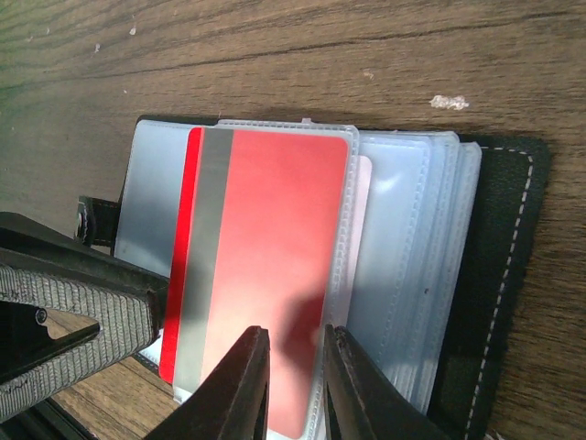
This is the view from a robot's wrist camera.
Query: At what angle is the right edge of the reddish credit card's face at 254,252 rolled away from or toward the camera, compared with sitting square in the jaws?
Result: 25° toward.
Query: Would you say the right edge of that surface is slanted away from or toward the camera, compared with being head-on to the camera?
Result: Toward.
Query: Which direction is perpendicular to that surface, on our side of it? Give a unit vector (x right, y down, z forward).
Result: x=-0.43, y=-0.01, z=-0.90
